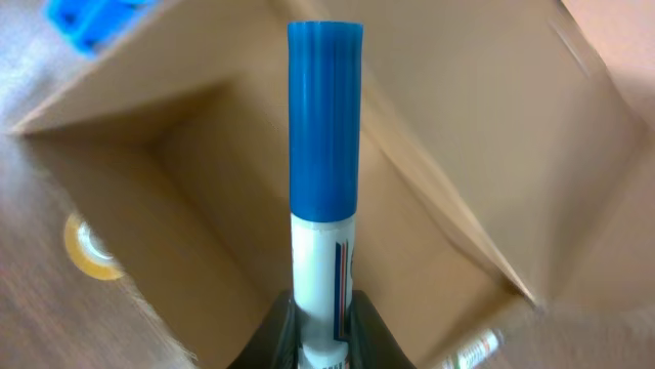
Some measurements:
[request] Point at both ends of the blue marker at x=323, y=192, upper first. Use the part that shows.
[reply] x=327, y=21 and x=318, y=368
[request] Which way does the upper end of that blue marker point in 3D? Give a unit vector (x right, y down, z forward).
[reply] [0.03, -0.96, -0.27]
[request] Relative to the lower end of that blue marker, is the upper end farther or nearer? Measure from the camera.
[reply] Nearer
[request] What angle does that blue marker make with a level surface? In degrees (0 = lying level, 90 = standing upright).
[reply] 9 degrees
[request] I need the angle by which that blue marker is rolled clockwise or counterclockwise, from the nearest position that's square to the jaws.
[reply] 1 degree clockwise
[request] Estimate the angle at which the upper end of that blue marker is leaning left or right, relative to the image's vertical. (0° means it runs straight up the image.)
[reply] 2 degrees right
